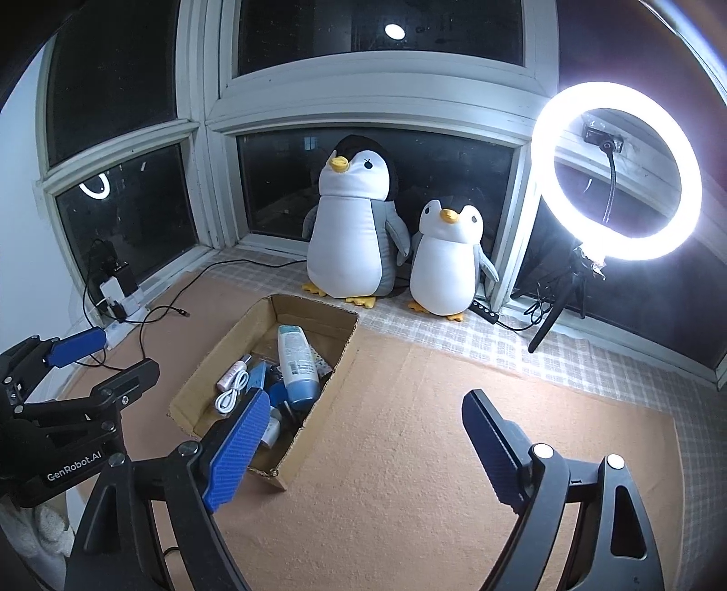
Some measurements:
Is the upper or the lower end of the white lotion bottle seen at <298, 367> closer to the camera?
Lower
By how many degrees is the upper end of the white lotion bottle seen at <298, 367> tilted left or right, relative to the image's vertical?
13° left
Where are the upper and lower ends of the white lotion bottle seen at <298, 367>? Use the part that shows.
<288, 324> and <309, 410>
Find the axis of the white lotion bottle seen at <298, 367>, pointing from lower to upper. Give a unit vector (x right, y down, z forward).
(-0.33, -0.58, 0.75)
